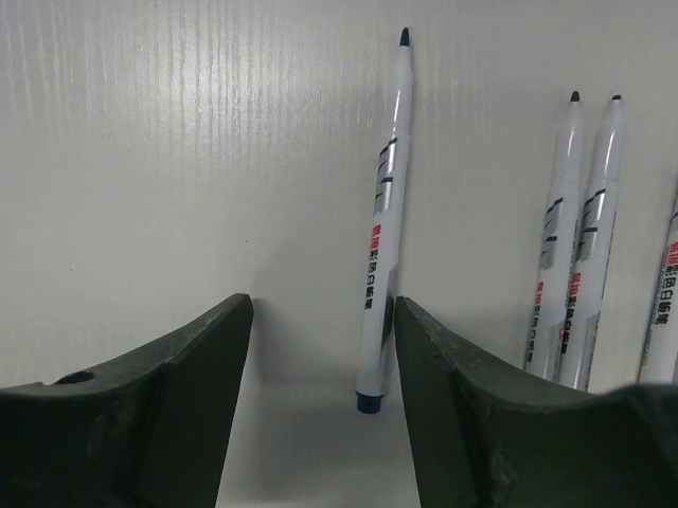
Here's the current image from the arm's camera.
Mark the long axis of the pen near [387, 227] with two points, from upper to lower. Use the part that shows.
[406, 28] and [368, 413]
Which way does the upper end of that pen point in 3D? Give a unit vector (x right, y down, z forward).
[0.09, -0.99, -0.07]
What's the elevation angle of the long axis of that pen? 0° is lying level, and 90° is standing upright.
1°
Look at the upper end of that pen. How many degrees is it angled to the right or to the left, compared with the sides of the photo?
6° right
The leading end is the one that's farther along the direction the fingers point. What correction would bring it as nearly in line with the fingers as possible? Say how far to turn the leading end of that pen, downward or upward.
turn it 44° down
